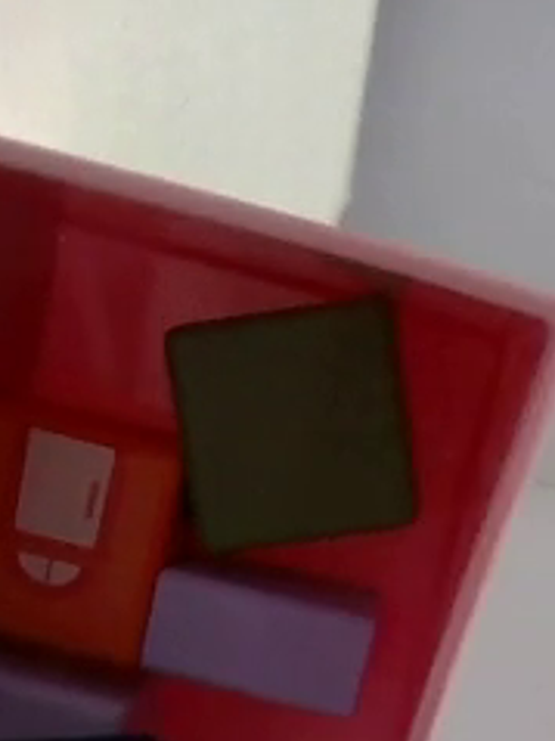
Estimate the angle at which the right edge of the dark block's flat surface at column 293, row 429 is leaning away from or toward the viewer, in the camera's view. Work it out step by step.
Normal (right, down, forward): (-0.18, 0.11, -0.98)
Result: 10° toward the viewer
